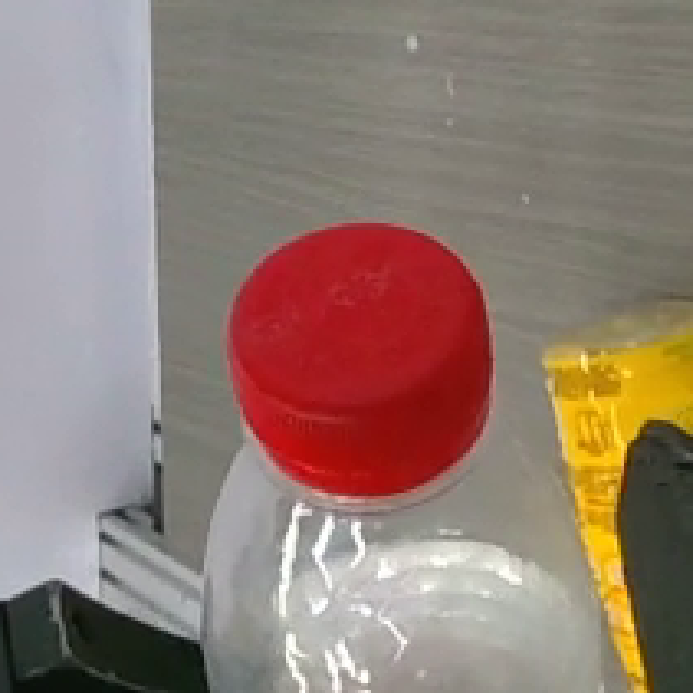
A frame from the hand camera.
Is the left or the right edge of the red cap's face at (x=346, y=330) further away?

left

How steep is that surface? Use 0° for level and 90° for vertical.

55 deg

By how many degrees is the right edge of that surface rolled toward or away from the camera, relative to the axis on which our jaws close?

toward by 11 deg

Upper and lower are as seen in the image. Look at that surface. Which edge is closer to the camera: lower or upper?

lower

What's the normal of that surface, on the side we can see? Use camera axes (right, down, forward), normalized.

[-0.17, -0.51, -0.85]

